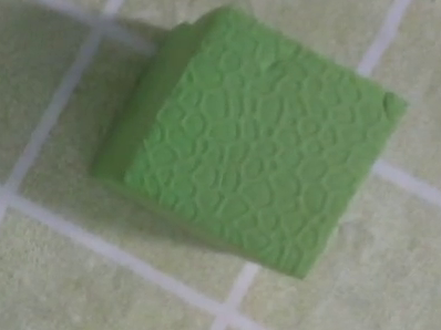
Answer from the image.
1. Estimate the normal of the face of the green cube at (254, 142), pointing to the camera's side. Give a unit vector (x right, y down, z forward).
[0.28, 0.00, -0.96]
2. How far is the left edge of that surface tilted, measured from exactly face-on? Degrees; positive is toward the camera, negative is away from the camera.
18
